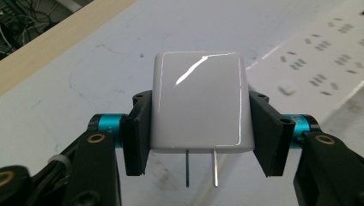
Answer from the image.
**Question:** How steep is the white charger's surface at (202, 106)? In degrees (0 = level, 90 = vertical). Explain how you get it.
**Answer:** Normal (right, down, forward): x=-0.05, y=-0.32, z=-0.95
Up: x=-0.06, y=-0.44, z=-0.90
Result: 8°.

